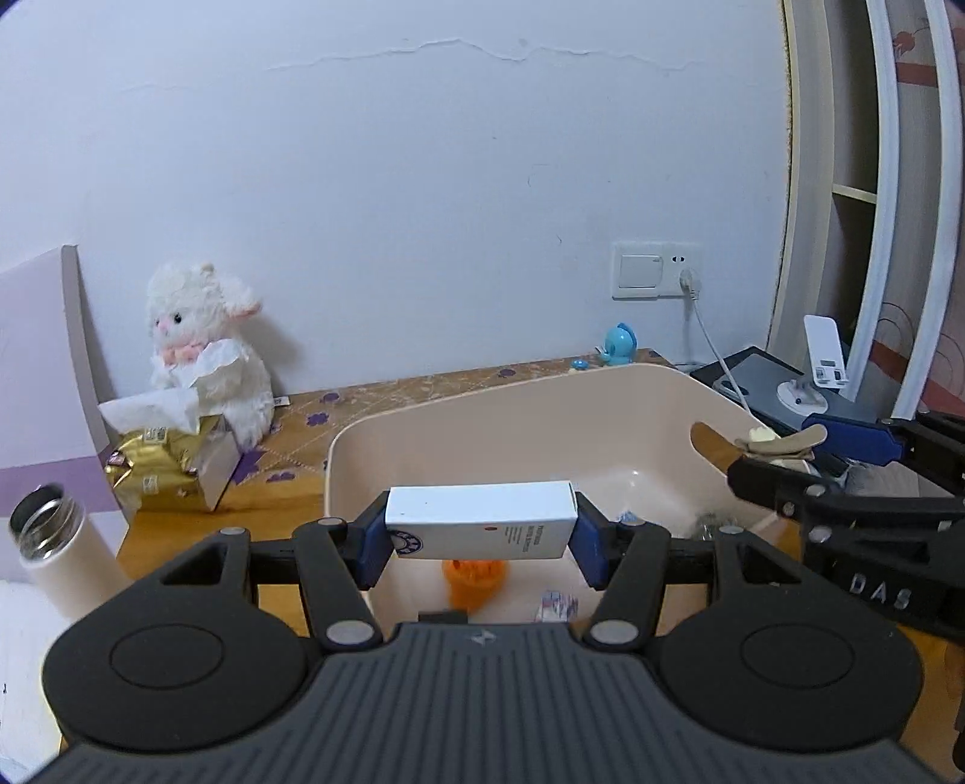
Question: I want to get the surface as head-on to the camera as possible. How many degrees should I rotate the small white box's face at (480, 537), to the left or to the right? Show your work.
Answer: Normal (right, down, forward): [0.00, 0.59, -0.81]
Result: 0°

